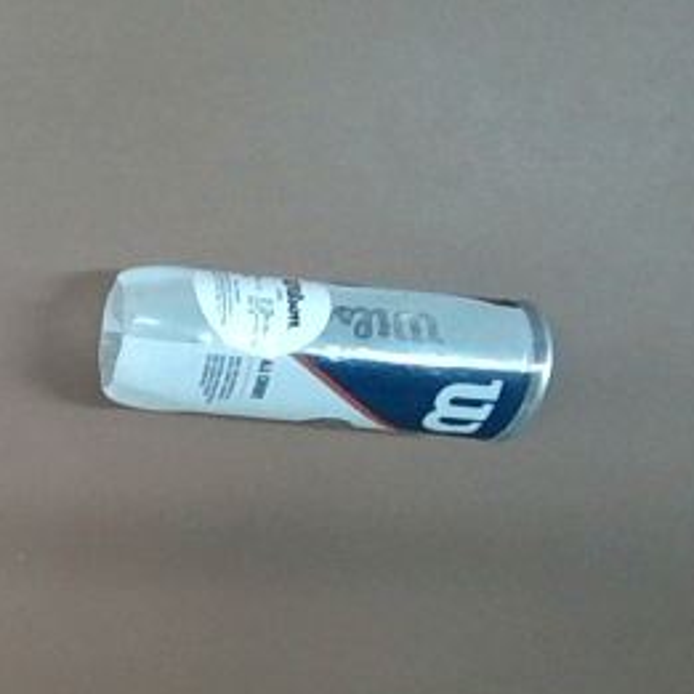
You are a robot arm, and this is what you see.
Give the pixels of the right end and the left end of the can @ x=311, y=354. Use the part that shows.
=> x=549, y=381 and x=102, y=330
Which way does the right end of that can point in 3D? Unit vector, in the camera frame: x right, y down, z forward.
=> (0.92, 0.13, 0.37)
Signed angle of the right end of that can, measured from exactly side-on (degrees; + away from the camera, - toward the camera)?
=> 21
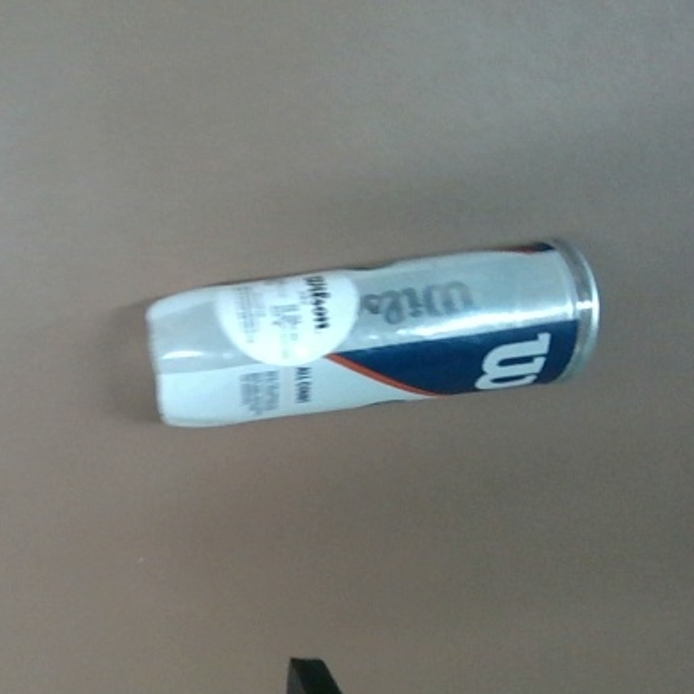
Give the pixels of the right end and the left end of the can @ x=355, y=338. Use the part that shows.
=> x=598, y=303 and x=153, y=367
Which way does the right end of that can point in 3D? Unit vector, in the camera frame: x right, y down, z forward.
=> (0.96, -0.13, 0.25)
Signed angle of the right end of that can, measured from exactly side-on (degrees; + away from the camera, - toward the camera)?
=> 16
